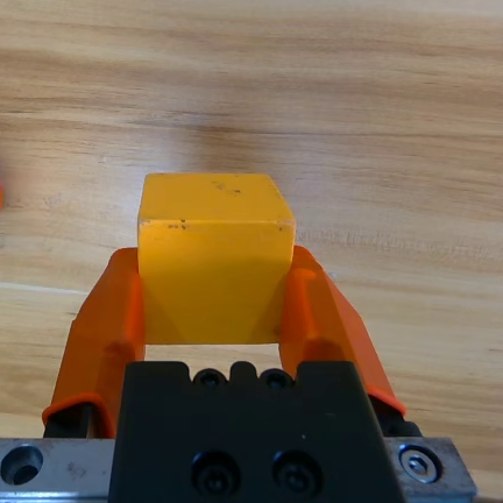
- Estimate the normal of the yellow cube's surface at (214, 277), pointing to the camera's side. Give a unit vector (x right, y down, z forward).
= x=0.14, y=0.44, z=-0.89
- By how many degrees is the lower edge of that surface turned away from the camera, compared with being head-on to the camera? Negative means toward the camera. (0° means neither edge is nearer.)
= 30
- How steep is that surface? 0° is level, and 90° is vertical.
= 9 degrees.
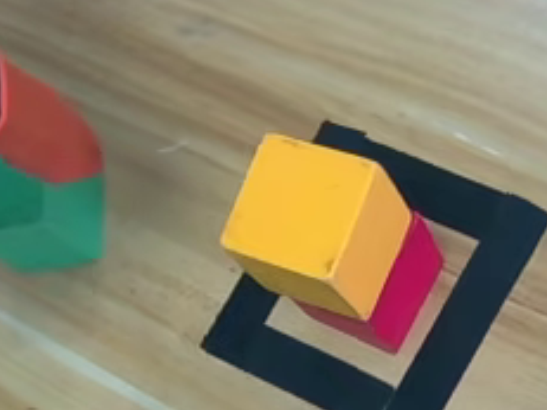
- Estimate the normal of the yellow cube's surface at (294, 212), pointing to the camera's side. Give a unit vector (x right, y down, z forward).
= x=-0.40, y=-0.39, z=-0.83
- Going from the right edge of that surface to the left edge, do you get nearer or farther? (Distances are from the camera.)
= Farther.
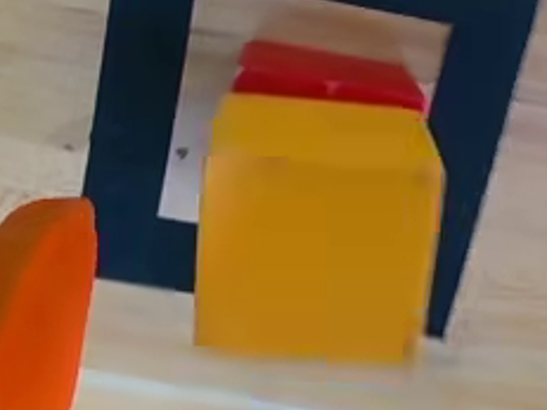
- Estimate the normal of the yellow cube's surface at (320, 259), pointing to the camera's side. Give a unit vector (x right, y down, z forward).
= x=-0.04, y=0.33, z=-0.94
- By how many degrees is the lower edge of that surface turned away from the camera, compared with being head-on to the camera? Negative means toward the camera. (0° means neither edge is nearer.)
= 22
